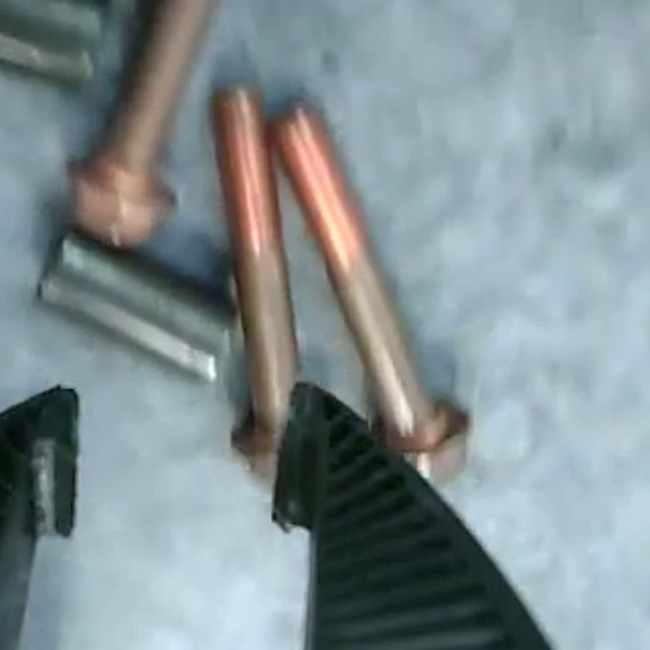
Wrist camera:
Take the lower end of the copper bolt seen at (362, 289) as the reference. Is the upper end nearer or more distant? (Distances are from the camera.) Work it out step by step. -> Ends: upper (289, 110); lower (440, 480)
Axis, lower to upper (right, down, forward): [-0.34, -0.82, -0.46]
Result: nearer
